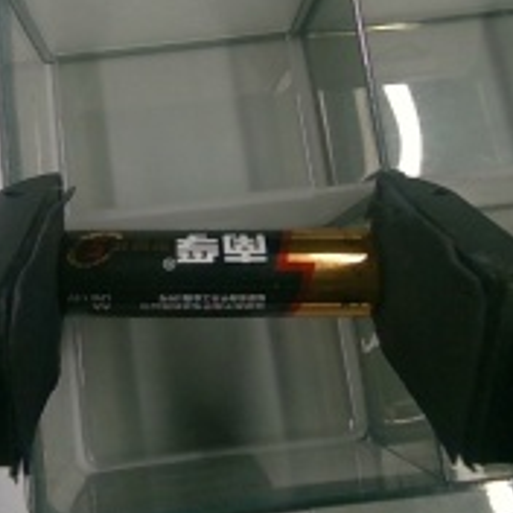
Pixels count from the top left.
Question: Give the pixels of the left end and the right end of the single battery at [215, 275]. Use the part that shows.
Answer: [62, 275] and [374, 273]

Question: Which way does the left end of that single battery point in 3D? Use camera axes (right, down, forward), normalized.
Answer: (-1.00, 0.02, -0.06)

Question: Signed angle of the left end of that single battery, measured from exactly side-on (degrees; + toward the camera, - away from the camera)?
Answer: 0

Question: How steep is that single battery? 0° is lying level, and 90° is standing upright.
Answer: 4°.

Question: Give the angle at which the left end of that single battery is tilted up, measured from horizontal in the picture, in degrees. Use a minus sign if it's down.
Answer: 0

